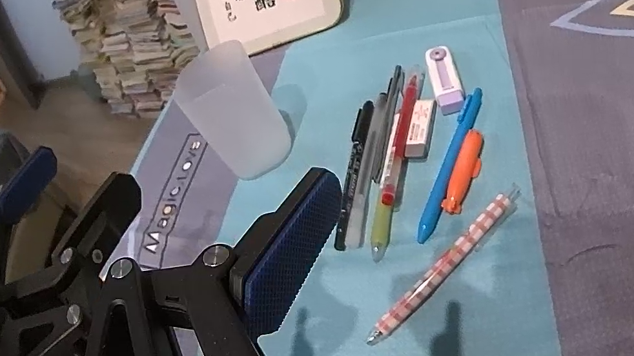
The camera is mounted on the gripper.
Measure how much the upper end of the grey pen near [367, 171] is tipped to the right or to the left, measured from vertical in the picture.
To the right by 13°

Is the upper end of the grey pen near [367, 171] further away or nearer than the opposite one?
Further away

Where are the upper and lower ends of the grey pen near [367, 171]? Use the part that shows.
[386, 93] and [351, 248]

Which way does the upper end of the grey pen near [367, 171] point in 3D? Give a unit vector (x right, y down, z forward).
[0.28, -0.84, 0.47]

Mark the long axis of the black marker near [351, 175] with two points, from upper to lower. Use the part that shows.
[367, 100] and [339, 250]

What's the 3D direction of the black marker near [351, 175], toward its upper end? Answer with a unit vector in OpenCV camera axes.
[0.24, -0.86, 0.46]

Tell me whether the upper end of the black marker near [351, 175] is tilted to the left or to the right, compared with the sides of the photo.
To the right

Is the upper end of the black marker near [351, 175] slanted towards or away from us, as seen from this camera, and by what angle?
Away from us by 30°

